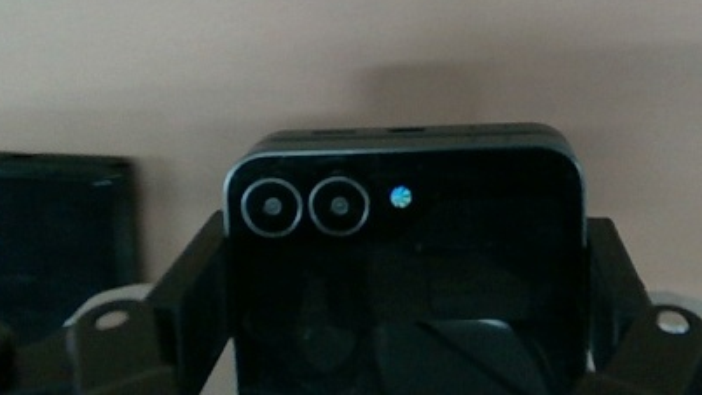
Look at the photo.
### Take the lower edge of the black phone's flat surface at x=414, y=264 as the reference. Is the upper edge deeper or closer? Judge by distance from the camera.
Closer

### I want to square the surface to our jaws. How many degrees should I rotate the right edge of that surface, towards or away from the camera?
0°

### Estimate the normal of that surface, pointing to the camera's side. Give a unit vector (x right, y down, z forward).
x=-0.14, y=0.37, z=-0.92

